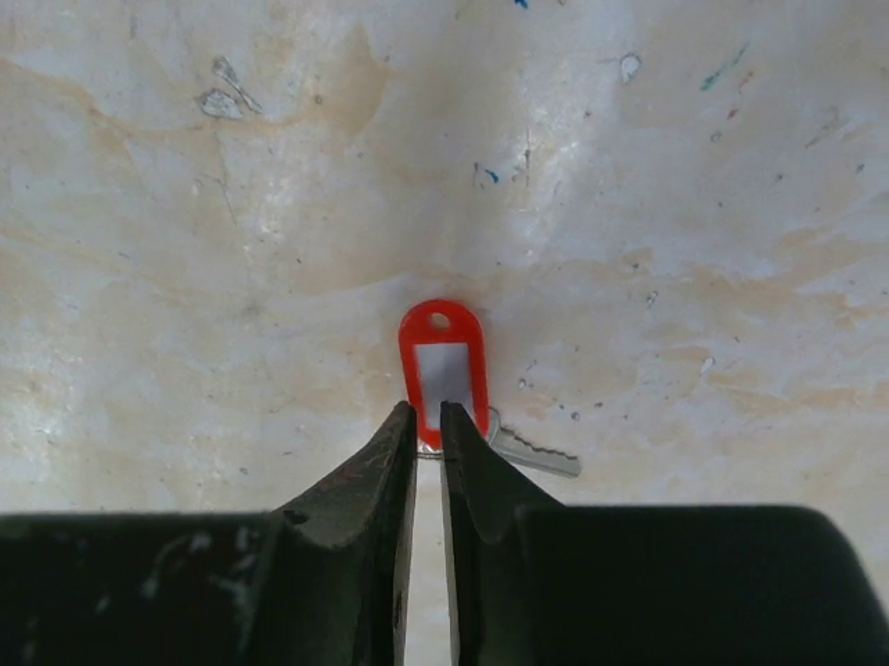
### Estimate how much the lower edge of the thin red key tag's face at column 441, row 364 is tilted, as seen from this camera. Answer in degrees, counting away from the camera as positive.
35

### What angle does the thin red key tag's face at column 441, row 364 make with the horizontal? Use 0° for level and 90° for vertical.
2°

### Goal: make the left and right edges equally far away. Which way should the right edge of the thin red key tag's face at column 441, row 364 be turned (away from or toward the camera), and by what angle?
0°

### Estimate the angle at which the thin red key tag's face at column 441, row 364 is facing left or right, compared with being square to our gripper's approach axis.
0°

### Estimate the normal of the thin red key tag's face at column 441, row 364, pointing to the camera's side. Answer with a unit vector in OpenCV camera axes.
(0.00, 0.52, -0.85)

